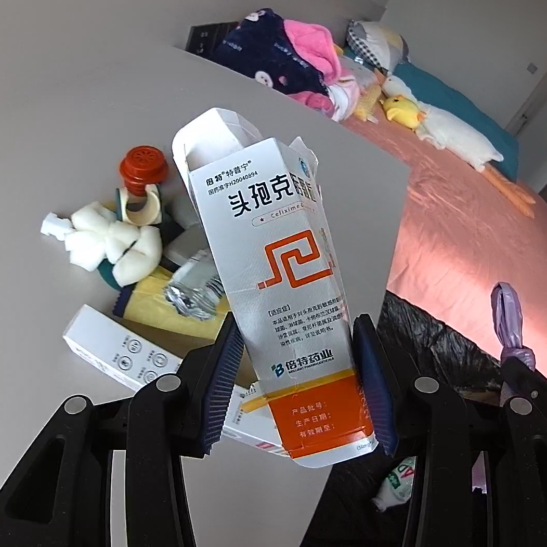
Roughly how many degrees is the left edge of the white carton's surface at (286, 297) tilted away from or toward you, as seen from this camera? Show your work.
Normal (right, down, forward): (-0.12, -0.01, -0.99)
Result: away from me by 5 degrees

